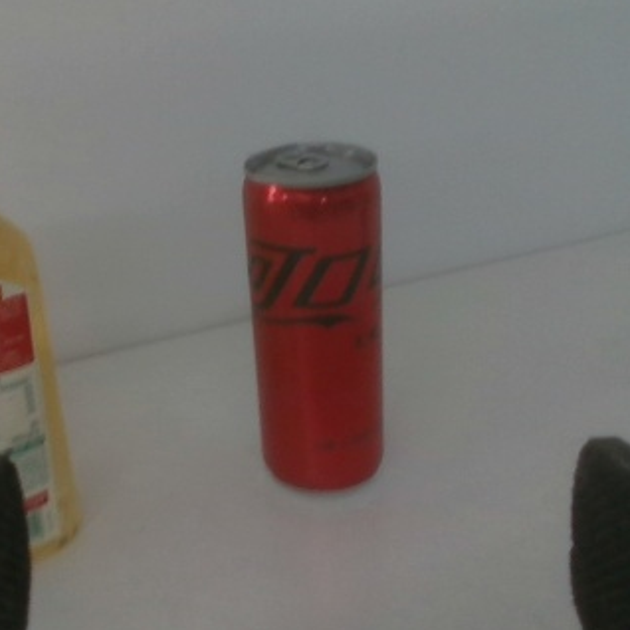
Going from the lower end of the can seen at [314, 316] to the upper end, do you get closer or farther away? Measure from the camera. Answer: closer
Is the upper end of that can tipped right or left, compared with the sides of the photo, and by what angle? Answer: 1° left
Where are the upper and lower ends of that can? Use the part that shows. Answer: [310, 144] and [318, 490]
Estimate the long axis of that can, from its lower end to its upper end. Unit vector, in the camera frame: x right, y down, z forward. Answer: x=-0.02, y=-0.88, z=-0.48
